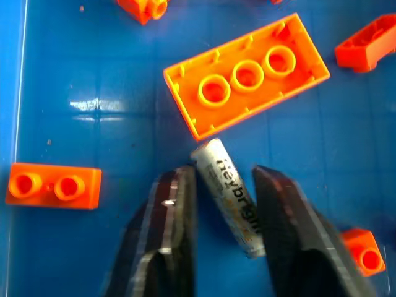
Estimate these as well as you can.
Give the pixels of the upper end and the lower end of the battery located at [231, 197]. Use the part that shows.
[205, 143] and [259, 257]

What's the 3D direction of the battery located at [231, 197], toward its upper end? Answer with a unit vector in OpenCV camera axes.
[-0.43, -0.90, 0.00]

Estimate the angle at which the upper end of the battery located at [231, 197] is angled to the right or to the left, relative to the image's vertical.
To the left by 25 degrees.

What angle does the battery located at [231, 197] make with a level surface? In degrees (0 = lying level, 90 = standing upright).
3 degrees.

